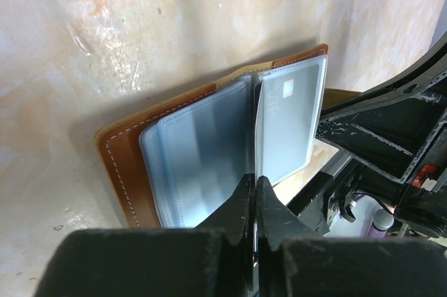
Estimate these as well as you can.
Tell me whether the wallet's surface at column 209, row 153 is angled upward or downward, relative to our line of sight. down
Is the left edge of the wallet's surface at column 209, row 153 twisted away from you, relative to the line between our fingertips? no
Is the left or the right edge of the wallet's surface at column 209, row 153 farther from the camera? right
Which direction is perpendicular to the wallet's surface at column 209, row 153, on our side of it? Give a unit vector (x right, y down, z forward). (0.67, 0.35, -0.65)
